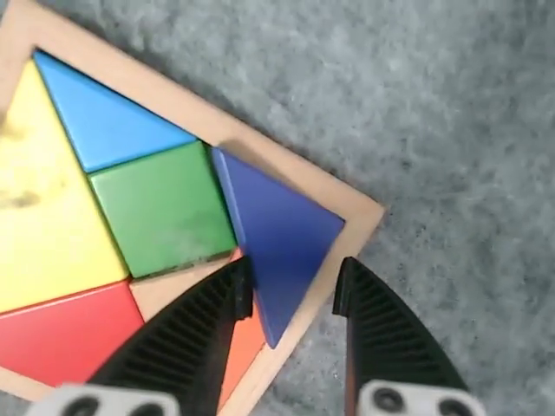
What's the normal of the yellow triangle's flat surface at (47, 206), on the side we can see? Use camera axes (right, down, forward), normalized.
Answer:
[0.04, 0.27, -0.96]
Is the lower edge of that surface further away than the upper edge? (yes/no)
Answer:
yes
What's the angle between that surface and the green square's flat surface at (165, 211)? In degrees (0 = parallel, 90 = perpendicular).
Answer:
2°
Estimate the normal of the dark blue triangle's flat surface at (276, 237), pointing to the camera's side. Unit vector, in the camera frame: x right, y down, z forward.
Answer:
[0.10, 0.26, -0.96]
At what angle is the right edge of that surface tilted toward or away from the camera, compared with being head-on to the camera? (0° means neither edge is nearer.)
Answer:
6° away
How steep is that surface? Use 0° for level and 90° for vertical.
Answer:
1°
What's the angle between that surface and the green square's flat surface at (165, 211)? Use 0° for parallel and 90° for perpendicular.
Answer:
2°
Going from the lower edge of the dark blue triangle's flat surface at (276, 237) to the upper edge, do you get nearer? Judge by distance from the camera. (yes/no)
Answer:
yes
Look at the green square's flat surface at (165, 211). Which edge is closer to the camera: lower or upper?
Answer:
upper
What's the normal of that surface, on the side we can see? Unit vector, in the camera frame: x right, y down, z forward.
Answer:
[0.07, 0.25, -0.97]
